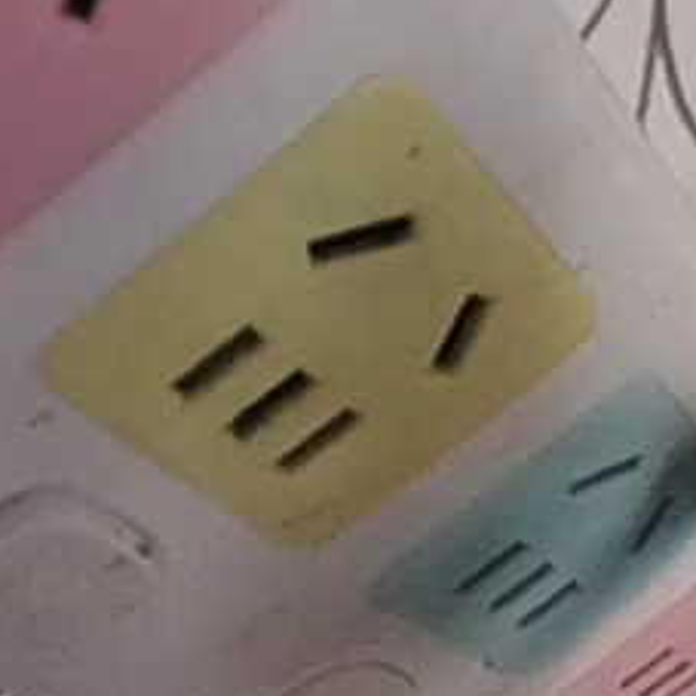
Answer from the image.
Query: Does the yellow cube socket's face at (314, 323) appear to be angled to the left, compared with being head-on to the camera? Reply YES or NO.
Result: NO
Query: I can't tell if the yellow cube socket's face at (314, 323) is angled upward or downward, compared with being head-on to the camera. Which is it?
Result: down
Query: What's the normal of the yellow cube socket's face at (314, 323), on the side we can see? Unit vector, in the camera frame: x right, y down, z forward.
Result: [0.33, 0.59, -0.74]
